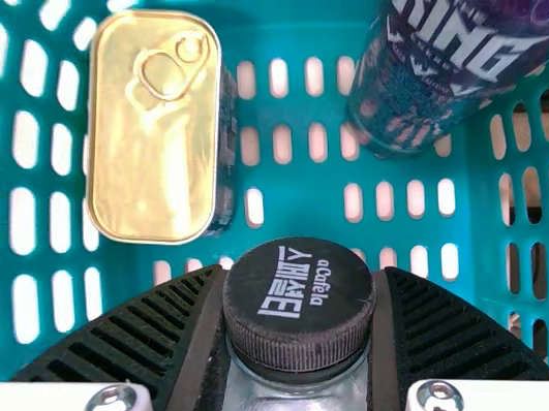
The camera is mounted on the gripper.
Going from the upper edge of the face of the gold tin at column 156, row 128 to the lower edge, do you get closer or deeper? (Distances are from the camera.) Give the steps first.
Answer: Normal (right, down, forward): (-0.08, -0.08, -0.99)
Result: Closer
